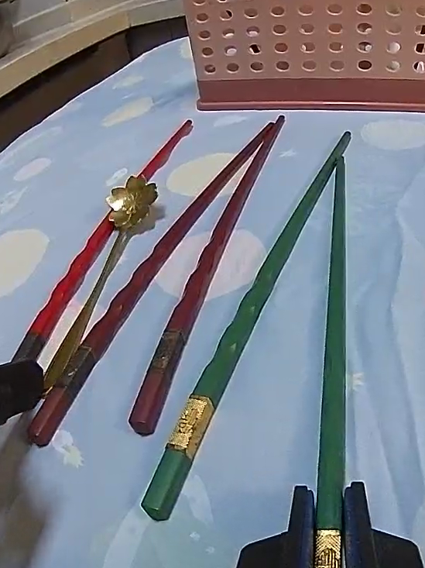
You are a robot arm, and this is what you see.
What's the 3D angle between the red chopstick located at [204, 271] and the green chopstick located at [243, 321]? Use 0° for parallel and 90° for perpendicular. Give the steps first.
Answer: Ends: lower [138, 433]; upper [283, 116]
Axis, upper to lower (right, down, forward): (-0.28, 0.66, -0.70)
Other ends: upper [348, 132]; lower [151, 518]
Other axis, lower to upper: (0.40, -0.64, 0.65)
Result: 7°
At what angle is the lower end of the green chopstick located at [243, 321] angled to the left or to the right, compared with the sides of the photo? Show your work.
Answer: Ends: lower [151, 518]; upper [348, 132]
Result: 27° left
